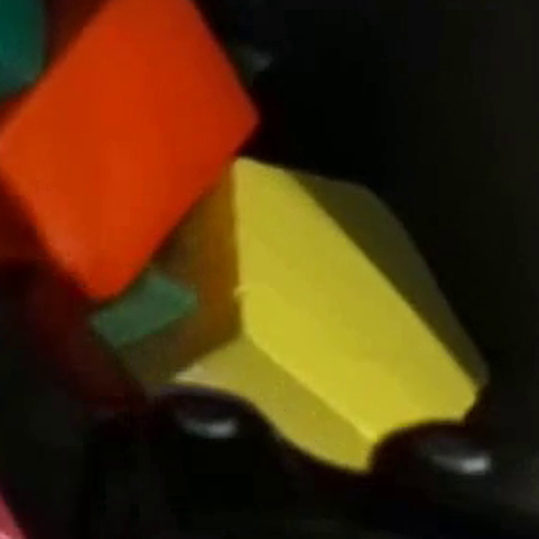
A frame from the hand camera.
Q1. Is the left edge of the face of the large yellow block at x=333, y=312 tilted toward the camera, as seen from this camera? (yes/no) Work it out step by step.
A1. Normal (right, down, forward): [0.76, -0.46, -0.46]
Result: yes

